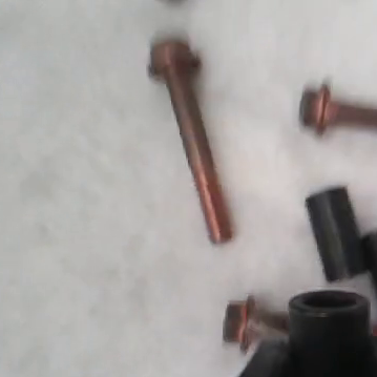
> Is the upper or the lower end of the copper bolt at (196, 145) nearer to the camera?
the lower end
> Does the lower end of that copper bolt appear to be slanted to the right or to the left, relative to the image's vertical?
to the right
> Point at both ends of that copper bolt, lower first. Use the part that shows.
(224, 242) and (166, 38)
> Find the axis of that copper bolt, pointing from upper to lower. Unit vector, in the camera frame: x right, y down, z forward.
[0.26, 0.96, -0.08]
